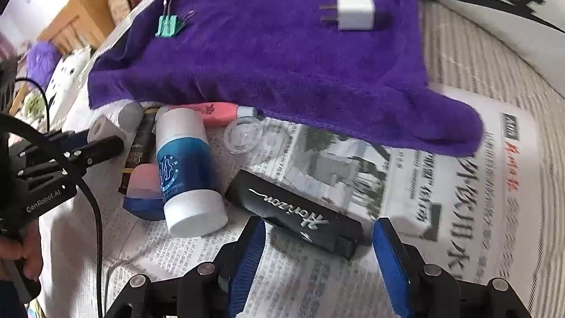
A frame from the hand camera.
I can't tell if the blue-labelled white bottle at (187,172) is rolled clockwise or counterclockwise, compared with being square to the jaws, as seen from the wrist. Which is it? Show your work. Ends: upper (182,107); lower (197,236)
Axis, lower to upper (right, down, forward): x=-0.29, y=-0.84, z=0.46
Fingers: x=0.15, y=-0.25, z=0.96
Result: CCW
